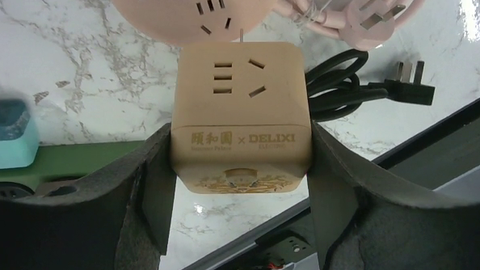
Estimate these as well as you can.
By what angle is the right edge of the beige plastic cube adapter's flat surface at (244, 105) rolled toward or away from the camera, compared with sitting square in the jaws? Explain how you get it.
Normal (right, down, forward): [-0.03, -0.36, -0.93]
Line between the fingertips: [1.00, 0.00, -0.03]
Result: 0 deg.

